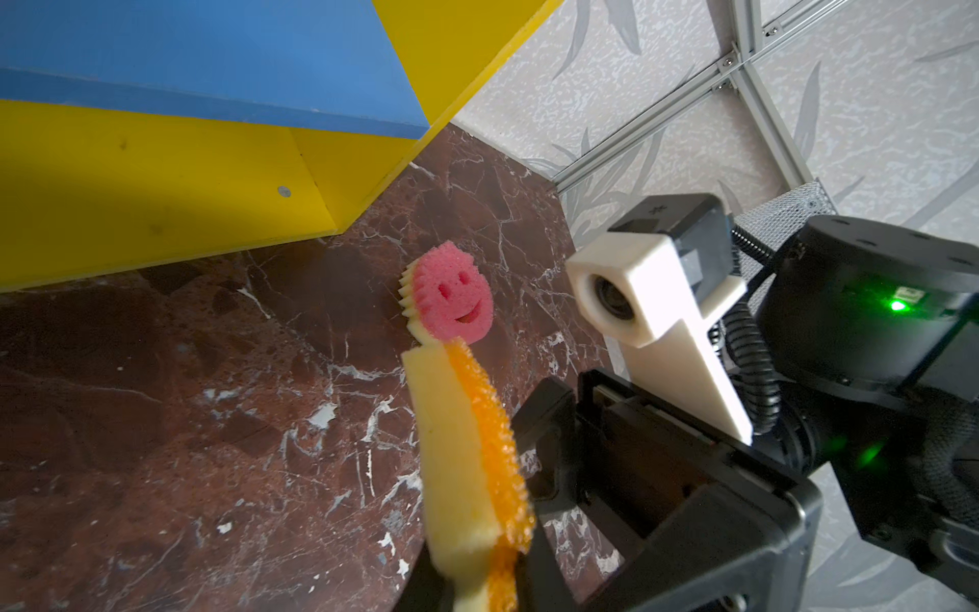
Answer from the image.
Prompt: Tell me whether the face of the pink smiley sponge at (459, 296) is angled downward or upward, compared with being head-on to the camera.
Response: up

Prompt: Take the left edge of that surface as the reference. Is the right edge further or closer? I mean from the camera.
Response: further

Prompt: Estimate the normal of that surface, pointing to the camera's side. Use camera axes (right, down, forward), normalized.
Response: (0.72, -0.33, -0.61)

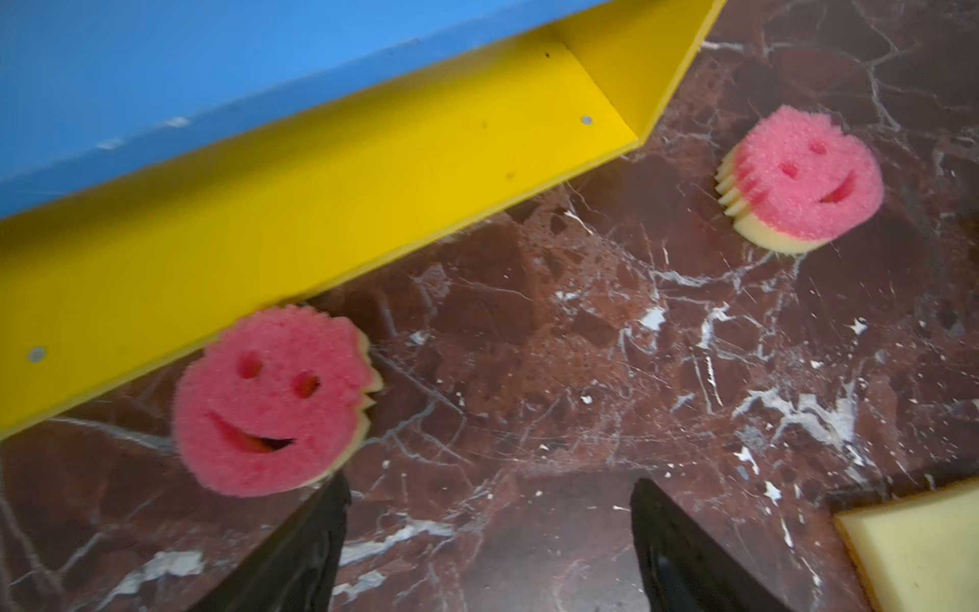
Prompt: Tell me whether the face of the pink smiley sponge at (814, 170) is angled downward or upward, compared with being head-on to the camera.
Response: up

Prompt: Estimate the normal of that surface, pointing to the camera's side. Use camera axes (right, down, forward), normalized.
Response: (0.04, -0.33, -0.94)

